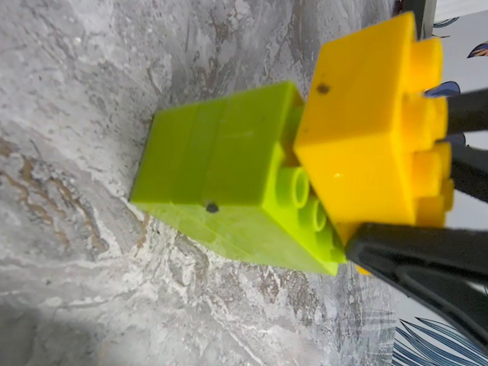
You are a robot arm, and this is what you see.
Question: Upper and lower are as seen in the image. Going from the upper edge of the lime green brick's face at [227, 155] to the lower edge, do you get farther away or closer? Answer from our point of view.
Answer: closer

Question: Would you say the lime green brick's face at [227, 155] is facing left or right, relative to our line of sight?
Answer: left

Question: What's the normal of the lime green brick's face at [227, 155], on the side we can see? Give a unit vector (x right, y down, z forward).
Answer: (-0.39, -0.43, -0.81)

